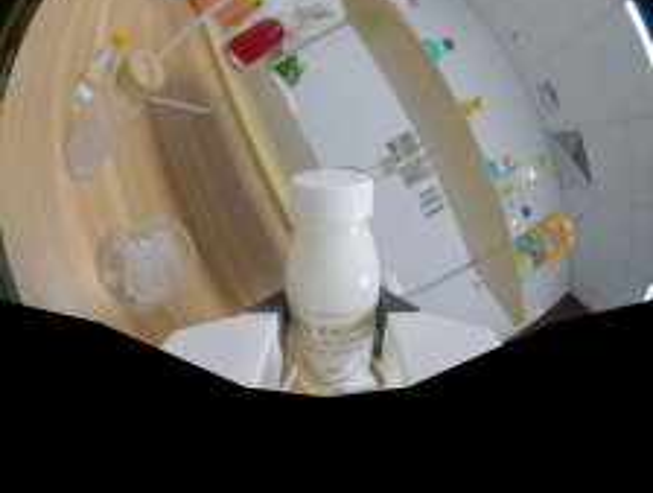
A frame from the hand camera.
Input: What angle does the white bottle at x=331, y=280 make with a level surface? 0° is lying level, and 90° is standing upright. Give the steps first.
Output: Ends: upper x=329, y=170; lower x=333, y=386
Axis, lower to upper (right, down, forward): [-0.03, -0.92, -0.39]
Up: [0.87, -0.37, -0.33]
Result: 27°
